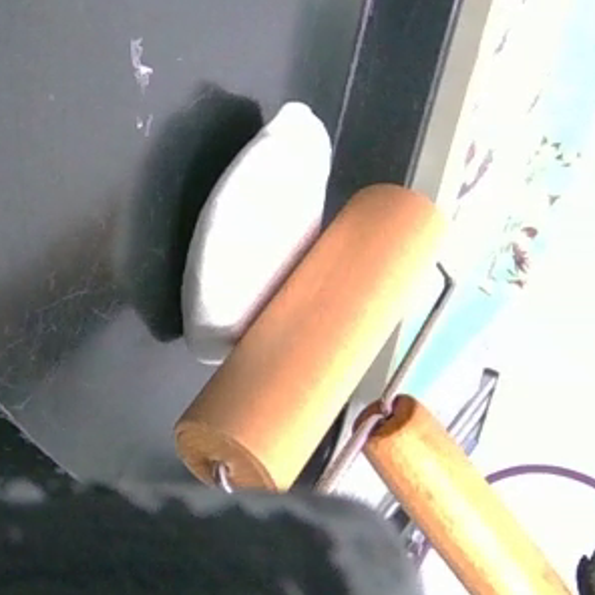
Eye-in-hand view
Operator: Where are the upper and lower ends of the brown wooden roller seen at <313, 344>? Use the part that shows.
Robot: <418, 194> and <211, 487>
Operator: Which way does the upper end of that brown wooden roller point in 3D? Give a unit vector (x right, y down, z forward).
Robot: (0.48, -0.69, 0.54)
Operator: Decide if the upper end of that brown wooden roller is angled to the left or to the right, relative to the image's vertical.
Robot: Right.
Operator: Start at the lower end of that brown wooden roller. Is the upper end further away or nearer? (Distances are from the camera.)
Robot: Further away.
